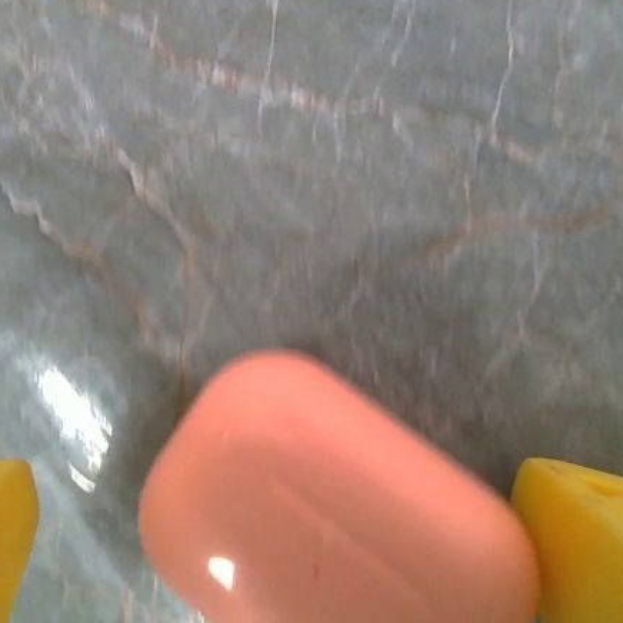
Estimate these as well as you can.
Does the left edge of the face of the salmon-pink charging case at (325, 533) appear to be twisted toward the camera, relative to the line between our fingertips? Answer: no
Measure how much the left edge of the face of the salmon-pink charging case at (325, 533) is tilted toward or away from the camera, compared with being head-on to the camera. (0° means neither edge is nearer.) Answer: away by 4 deg
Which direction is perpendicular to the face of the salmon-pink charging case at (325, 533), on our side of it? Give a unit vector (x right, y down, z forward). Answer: x=-0.07, y=0.01, z=-1.00
